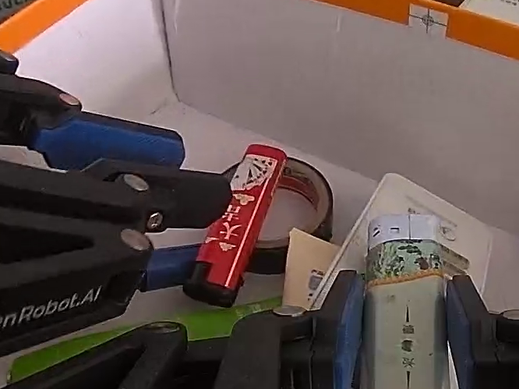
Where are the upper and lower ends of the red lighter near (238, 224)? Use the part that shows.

(271, 145) and (207, 303)

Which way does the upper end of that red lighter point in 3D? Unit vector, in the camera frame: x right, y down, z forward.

(0.30, -0.72, 0.63)

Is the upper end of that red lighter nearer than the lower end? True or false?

False.

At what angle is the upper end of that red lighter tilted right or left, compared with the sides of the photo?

Right by 22°.

